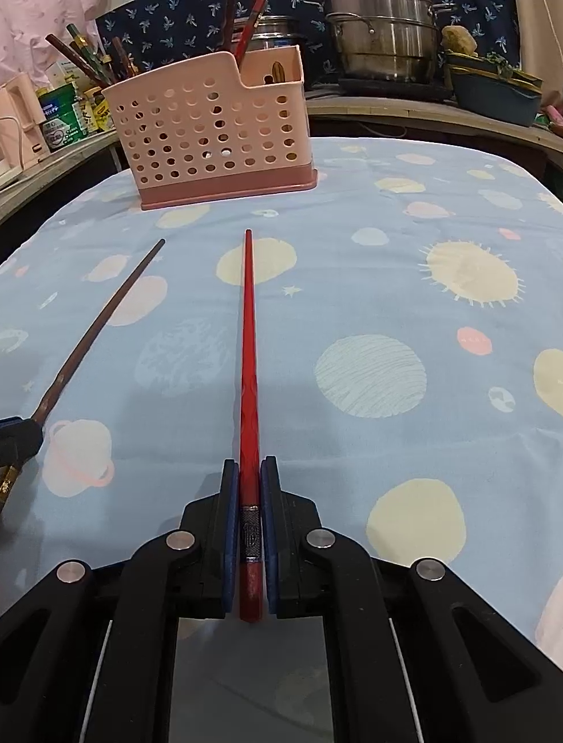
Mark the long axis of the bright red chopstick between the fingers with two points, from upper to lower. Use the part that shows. (248, 230) and (250, 622)
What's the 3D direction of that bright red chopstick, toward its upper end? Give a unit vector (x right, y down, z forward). x=-0.07, y=-0.71, z=0.70
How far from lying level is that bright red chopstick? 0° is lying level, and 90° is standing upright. 4 deg
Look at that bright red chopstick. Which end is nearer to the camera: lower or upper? lower
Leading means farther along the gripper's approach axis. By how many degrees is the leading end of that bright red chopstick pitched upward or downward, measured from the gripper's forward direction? 32 deg up
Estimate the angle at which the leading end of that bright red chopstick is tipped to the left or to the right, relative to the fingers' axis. 1 deg left
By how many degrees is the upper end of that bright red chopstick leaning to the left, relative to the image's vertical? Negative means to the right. 0
